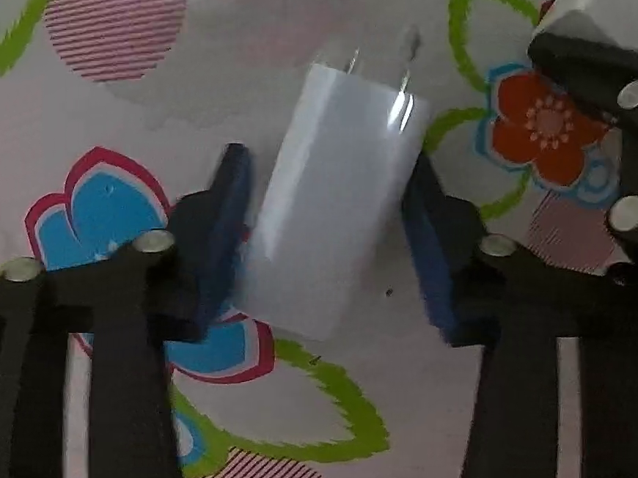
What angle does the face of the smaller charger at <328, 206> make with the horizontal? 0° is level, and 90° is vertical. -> 7°
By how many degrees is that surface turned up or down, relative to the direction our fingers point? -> 21° up
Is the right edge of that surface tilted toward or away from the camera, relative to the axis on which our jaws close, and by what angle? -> 1° away
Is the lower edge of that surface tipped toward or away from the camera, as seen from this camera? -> Away
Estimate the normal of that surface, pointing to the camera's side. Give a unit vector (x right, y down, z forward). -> [0.03, 0.33, -0.94]
